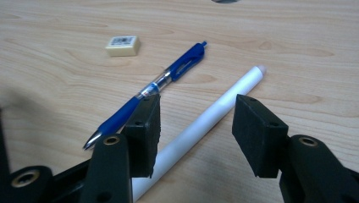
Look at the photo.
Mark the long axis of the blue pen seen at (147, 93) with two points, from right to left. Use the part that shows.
(207, 44) and (83, 147)
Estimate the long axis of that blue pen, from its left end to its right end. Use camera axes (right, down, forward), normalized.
(0.67, -0.63, 0.39)
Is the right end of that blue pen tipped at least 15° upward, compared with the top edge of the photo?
yep
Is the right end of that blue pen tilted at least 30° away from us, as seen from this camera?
nope
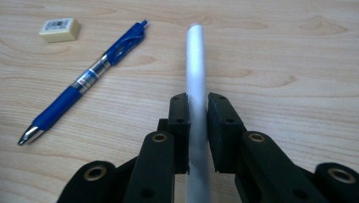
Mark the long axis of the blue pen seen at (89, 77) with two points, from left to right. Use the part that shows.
(19, 144) and (147, 22)
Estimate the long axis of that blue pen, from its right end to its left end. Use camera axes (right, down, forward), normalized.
(-0.56, 0.75, -0.35)
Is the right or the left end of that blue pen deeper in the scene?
the right end
